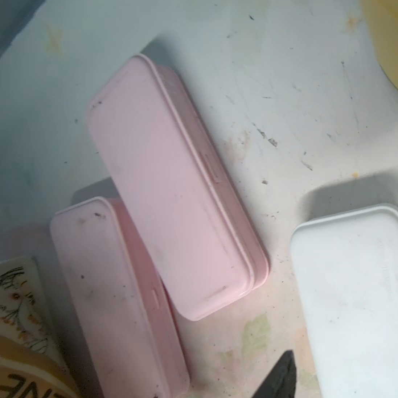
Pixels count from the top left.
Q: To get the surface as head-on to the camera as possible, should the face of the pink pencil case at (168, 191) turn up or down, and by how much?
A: Turn it 4 deg up.
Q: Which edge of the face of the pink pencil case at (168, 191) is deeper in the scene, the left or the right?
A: Left.
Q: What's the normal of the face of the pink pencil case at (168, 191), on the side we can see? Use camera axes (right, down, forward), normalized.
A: x=-0.70, y=0.06, z=-0.71
